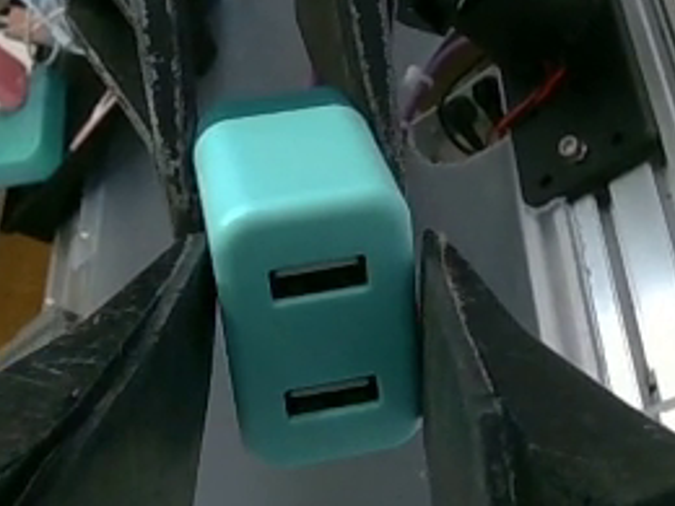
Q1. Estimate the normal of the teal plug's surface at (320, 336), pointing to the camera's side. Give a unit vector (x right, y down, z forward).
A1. [0.11, 0.39, -0.91]

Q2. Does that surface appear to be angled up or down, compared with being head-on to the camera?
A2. down

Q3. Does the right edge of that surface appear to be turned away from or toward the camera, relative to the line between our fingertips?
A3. away

